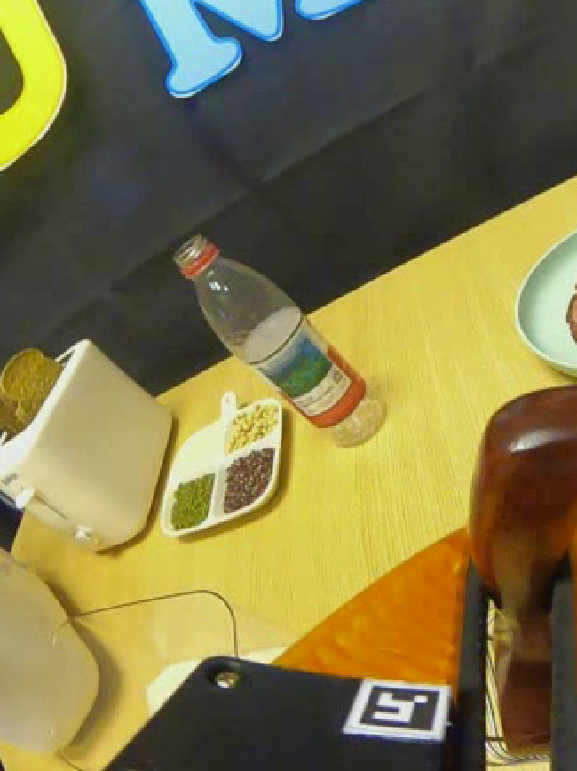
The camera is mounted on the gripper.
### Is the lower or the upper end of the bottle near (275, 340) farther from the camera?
lower

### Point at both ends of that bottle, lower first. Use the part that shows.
(373, 433) and (185, 242)

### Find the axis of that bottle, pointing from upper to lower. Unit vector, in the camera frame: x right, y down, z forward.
[0.66, 0.69, 0.31]

